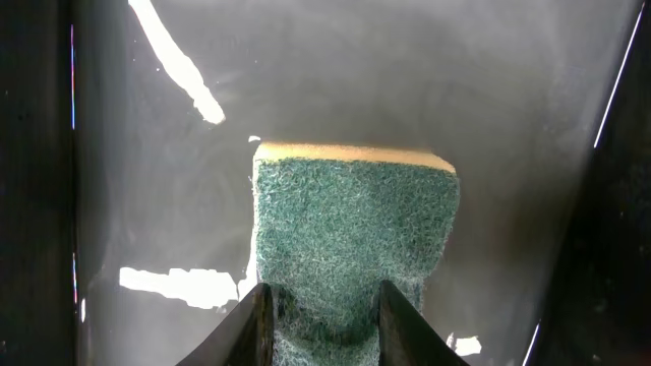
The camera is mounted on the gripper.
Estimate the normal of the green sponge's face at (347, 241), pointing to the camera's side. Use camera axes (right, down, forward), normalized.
[0.03, 0.23, -0.97]
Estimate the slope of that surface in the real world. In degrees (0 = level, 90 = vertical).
1 degree
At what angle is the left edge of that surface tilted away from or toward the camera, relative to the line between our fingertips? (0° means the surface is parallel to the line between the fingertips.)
Toward by 2 degrees
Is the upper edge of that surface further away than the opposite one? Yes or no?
No
